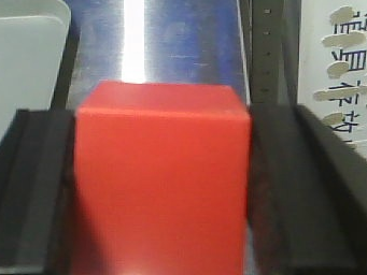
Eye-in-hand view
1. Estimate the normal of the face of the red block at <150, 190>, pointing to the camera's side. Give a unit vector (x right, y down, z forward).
x=0.10, y=0.42, z=-0.90
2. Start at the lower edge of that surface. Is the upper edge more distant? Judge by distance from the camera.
Nope.
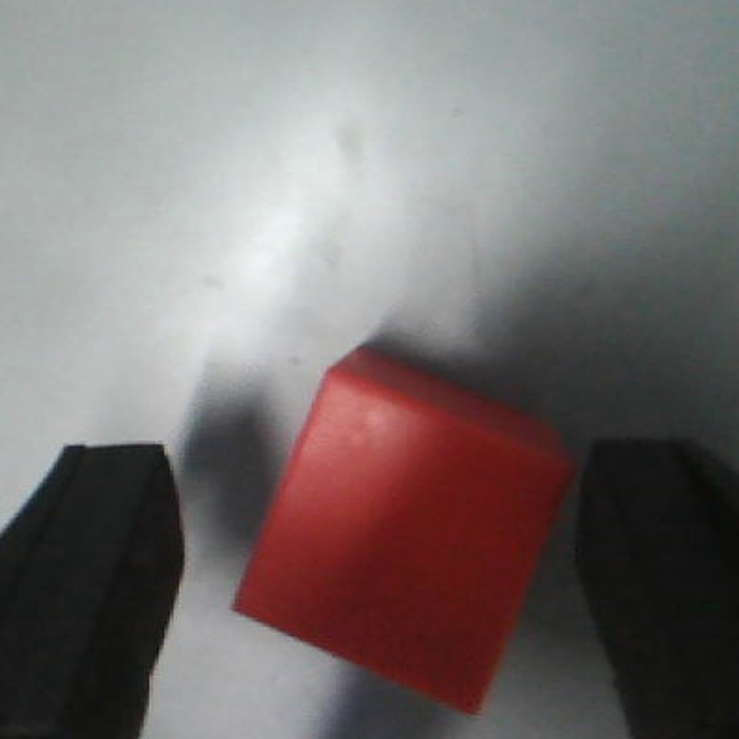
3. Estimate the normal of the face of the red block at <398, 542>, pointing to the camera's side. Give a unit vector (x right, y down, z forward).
x=-0.11, y=0.06, z=-0.99
